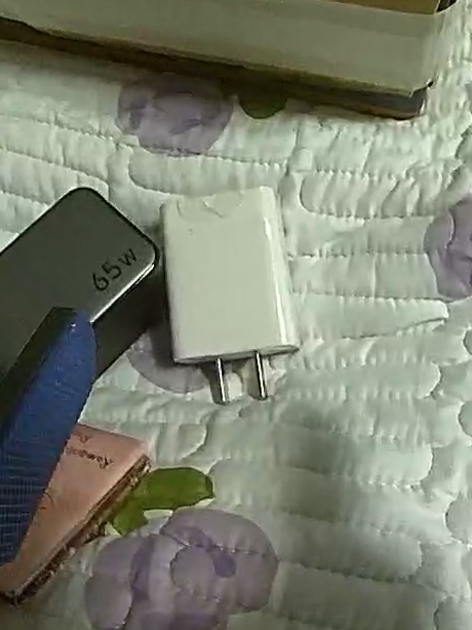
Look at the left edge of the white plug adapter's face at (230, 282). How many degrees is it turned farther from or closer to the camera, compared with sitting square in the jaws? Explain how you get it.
Normal (right, down, forward): (-0.11, -0.16, -0.98)
Line between the fingertips: (1.00, 0.01, -0.08)
Result: Farther from the camera by 2°.
